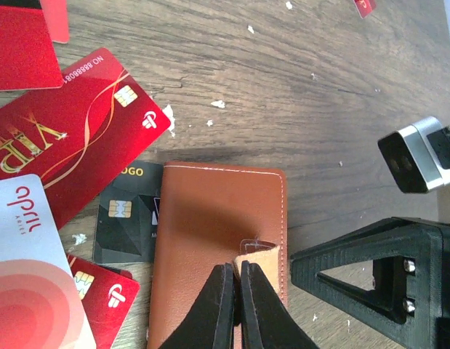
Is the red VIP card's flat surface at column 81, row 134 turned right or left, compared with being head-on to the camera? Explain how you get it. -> Normal (right, down, forward): x=0.56, y=-0.14, z=-0.81
Result: Right.
